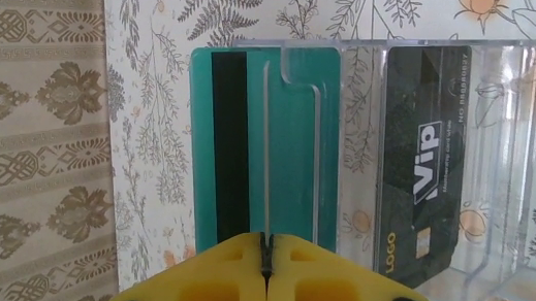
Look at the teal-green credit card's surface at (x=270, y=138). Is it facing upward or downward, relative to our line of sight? down
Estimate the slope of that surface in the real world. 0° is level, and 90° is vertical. 47°
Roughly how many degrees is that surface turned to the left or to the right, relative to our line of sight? right by 6°
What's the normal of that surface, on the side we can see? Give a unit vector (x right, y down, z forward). x=0.10, y=0.28, z=-0.95
